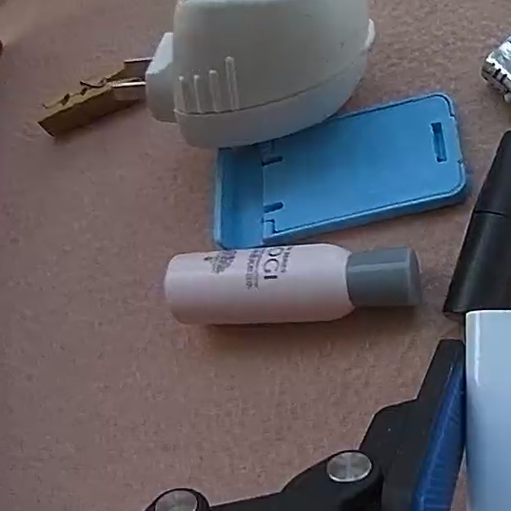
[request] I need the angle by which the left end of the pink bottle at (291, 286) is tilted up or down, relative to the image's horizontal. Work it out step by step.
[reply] Ends: left (163, 292); right (420, 277)
Result: 3 degrees down.
